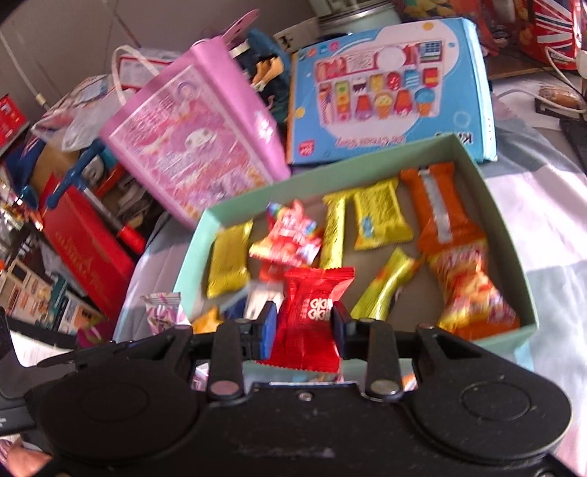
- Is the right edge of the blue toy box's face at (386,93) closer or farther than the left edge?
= closer
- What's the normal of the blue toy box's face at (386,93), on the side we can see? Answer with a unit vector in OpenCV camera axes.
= x=-0.63, y=0.08, z=-0.77
